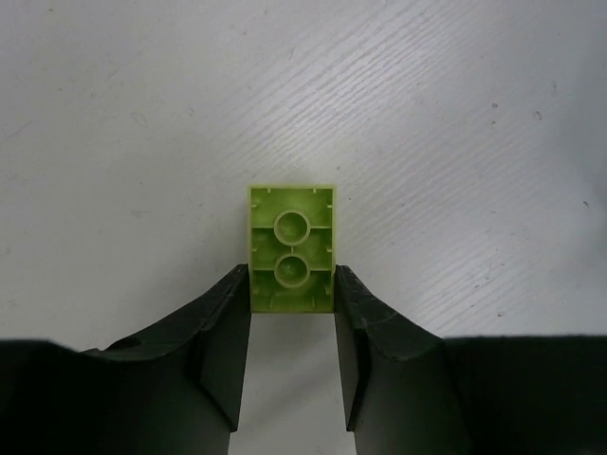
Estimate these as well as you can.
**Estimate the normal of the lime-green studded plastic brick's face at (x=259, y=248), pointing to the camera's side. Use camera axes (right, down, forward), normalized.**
[-0.03, 0.08, -1.00]

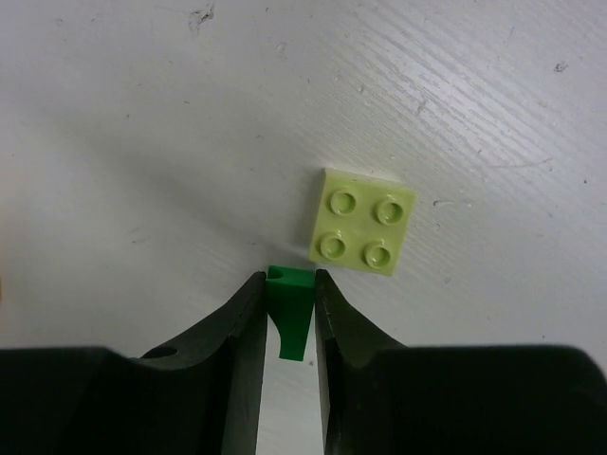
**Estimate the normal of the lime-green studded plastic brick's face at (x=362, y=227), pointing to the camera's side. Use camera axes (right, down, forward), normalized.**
[-0.01, 0.22, -0.98]

